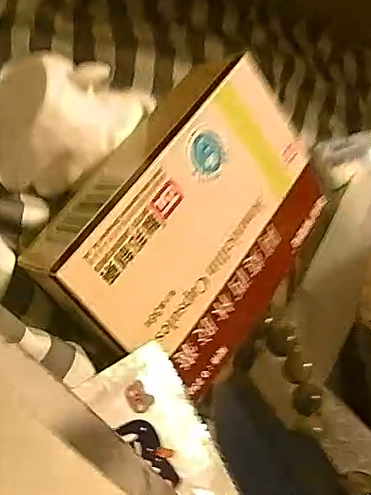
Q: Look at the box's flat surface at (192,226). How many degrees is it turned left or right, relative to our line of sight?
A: Right by 38°.
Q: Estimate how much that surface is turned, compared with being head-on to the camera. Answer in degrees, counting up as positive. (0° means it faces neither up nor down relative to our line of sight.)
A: 0
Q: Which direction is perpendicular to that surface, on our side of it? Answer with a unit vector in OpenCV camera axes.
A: x=0.61, y=0.03, z=-0.80
